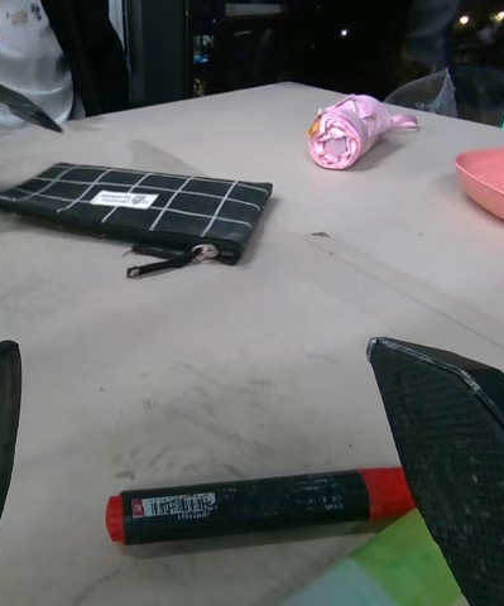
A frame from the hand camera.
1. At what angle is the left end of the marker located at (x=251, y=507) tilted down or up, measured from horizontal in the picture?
6 deg down
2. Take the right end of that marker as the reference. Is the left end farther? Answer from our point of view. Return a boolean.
false
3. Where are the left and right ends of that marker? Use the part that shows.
(x=106, y=522) and (x=410, y=489)
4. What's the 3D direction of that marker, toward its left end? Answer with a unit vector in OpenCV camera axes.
x=-0.96, y=0.09, z=-0.26
